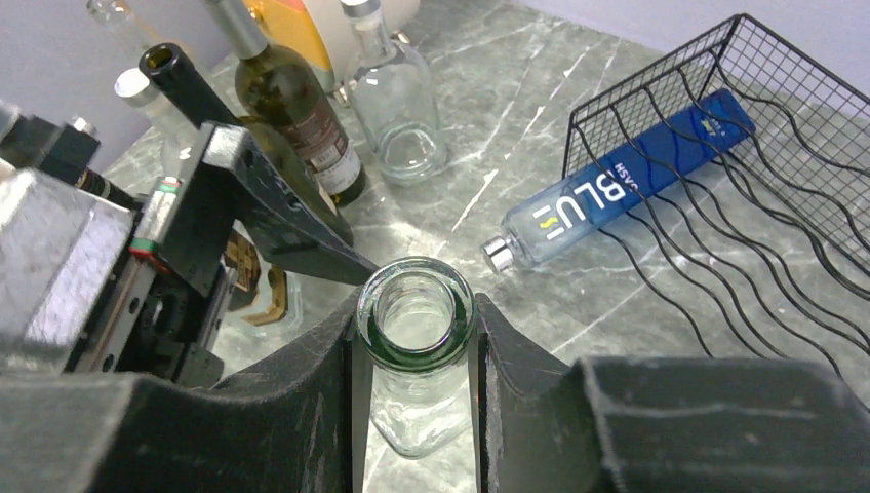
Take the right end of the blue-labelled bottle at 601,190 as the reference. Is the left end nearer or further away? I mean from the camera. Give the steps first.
Ends: left 487,262; right 739,103
Axis, right to left (right, down, forward): x=-0.85, y=0.52, z=-0.10
Result: nearer
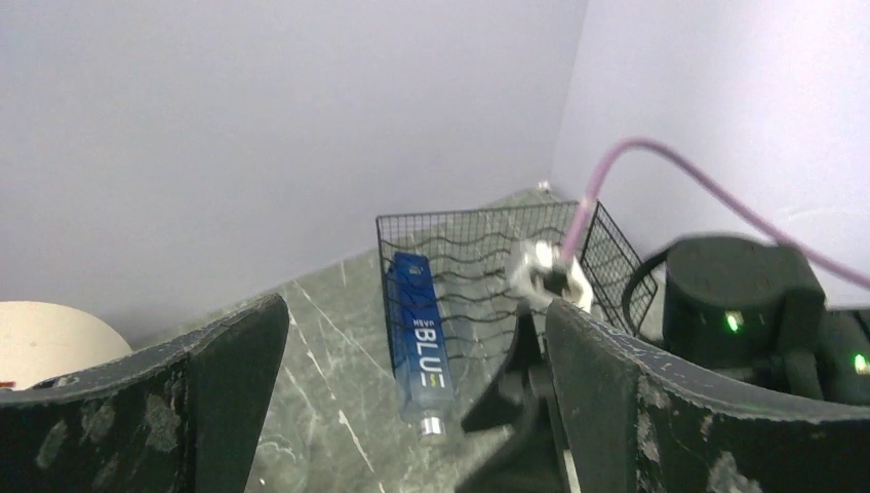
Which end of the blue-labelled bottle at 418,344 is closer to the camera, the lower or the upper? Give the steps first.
Ends: lower 431,444; upper 407,251
Axis, upper to lower (right, down, forward): x=0.13, y=0.67, z=-0.73
Result: lower
